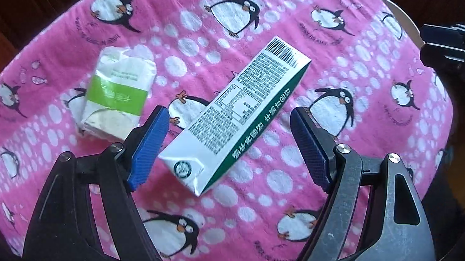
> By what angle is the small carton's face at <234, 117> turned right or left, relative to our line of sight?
Left by 3 degrees
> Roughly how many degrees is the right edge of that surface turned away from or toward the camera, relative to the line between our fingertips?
Toward the camera by 5 degrees
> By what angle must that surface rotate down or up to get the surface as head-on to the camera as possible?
Turn it down by 18 degrees
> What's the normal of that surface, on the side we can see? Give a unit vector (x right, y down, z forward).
x=-0.06, y=-0.25, z=-0.97
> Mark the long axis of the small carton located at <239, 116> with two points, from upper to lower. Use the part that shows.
<296, 48> and <178, 179>
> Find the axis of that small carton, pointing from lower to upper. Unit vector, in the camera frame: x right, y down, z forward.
x=0.65, y=-0.74, z=0.15
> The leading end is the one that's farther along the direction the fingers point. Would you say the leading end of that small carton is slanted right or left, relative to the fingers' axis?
Right
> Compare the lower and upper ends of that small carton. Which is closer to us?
The lower end
